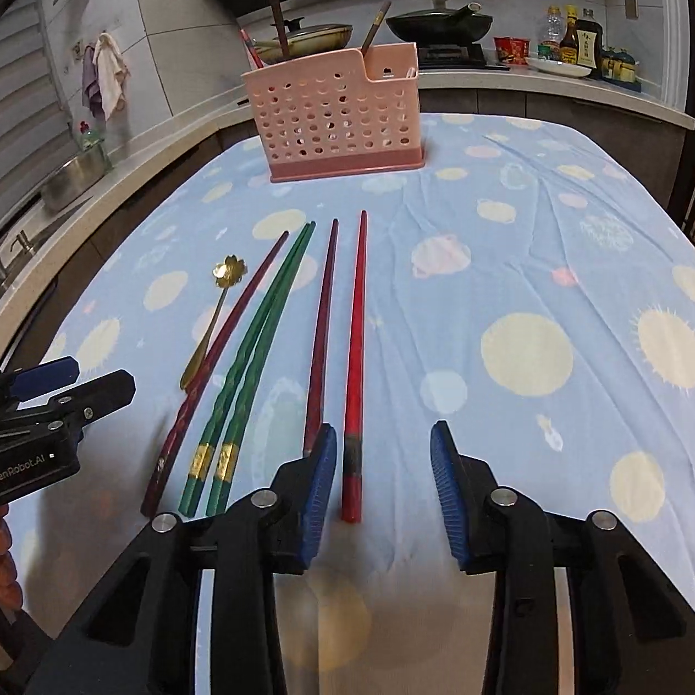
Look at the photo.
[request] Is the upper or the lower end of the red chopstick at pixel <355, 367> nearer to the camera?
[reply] lower
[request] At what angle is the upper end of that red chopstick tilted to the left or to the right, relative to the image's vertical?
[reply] 3 degrees right
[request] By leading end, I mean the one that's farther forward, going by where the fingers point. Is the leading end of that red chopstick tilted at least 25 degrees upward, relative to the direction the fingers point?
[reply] yep
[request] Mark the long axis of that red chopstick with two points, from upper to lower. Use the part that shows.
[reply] <364, 210> and <350, 523>
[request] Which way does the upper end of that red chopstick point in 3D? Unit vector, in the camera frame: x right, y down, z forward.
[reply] (0.05, -0.78, 0.62)
